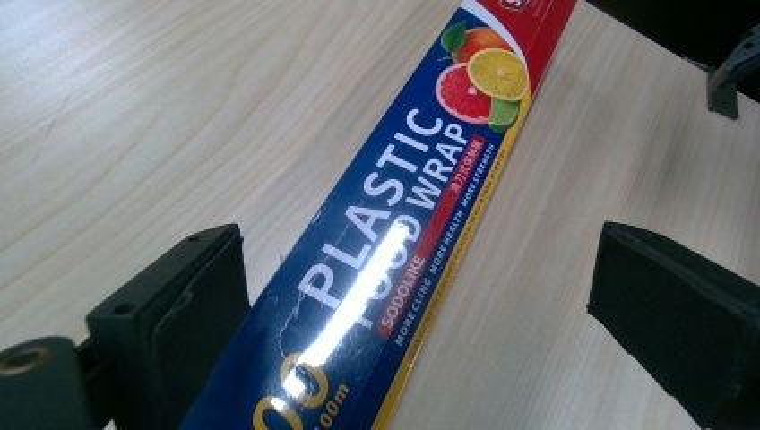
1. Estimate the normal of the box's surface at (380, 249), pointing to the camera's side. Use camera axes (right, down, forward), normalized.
(0.15, -0.44, -0.88)
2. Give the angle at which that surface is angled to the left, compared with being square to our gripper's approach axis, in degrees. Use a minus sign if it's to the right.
-12
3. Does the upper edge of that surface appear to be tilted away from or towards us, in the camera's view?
Away.
